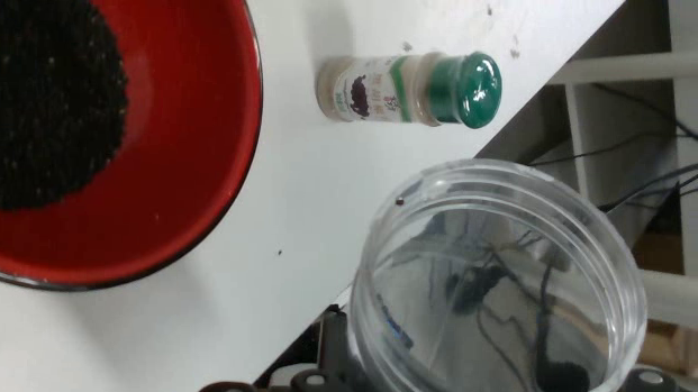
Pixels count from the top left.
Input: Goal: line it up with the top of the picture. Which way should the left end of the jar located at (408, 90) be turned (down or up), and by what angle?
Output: 0°
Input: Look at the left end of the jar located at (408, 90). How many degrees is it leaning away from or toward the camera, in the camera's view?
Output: 38° away from the camera
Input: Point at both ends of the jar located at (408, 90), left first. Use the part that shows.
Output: (317, 89) and (501, 90)
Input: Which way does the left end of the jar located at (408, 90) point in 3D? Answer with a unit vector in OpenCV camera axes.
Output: [-0.75, -0.11, 0.66]
